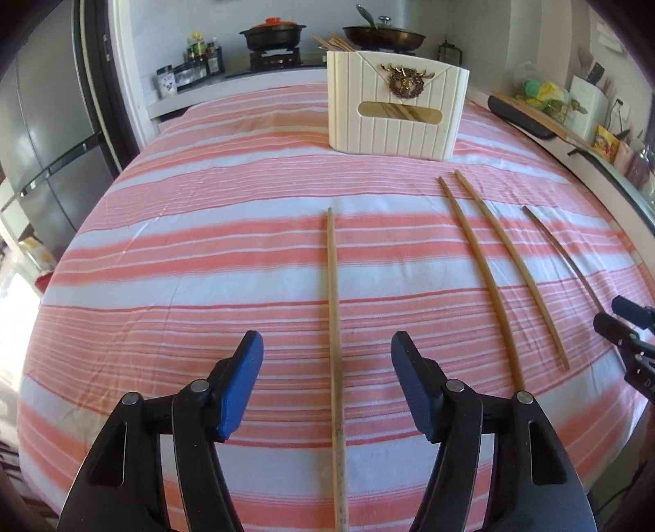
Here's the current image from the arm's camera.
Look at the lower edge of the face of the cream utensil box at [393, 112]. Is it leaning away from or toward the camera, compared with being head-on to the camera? away
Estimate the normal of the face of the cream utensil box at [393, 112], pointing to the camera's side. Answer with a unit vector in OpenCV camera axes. (-0.06, 0.78, -0.63)
